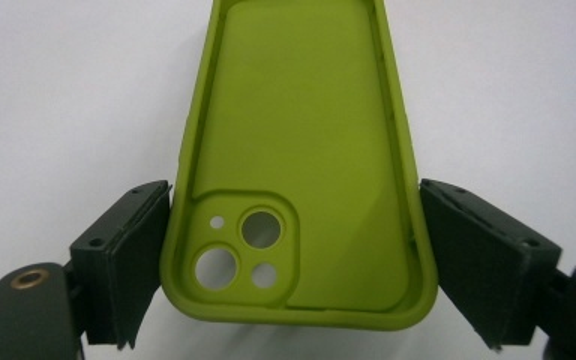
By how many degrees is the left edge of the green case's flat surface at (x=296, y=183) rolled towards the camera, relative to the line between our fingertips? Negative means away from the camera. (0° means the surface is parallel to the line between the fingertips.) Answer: -3
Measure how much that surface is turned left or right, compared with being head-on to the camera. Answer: 3 degrees right
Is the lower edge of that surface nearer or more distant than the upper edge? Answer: nearer
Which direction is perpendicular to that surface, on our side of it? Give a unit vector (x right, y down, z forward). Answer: (0.03, -0.47, -0.88)
